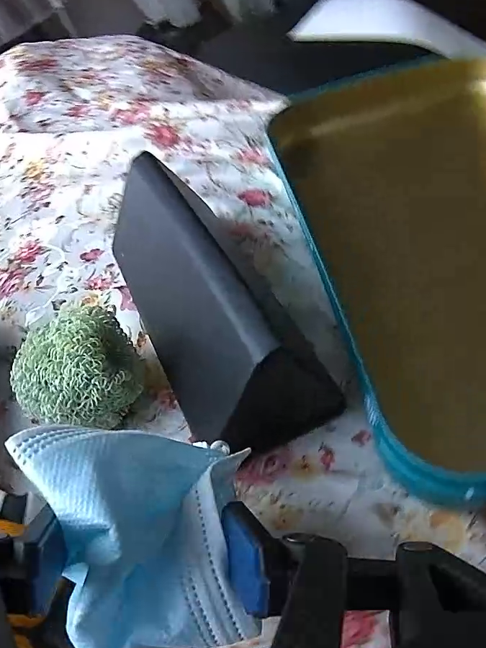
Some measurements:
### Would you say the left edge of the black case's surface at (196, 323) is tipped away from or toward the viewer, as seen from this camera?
Away.

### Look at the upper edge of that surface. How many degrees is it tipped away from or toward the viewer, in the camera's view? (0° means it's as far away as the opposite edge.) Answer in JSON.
{"direction": "toward", "degrees": 3}

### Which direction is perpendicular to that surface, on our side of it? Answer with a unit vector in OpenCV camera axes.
(-0.86, 0.01, -0.51)

